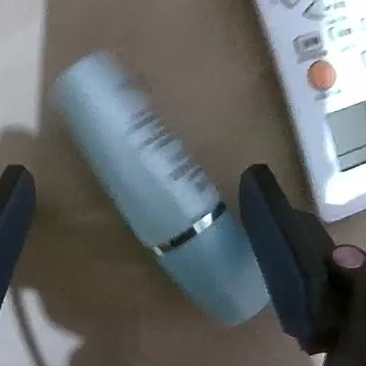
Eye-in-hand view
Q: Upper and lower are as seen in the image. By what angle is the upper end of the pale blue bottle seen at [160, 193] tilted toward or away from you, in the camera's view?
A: toward by 5°
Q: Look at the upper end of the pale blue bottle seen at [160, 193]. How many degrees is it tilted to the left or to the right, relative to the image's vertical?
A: left by 37°
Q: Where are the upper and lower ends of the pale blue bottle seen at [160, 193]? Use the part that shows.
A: [68, 66] and [256, 315]
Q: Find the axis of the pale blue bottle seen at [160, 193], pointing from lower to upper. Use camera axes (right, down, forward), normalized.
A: [-0.60, -0.80, -0.08]
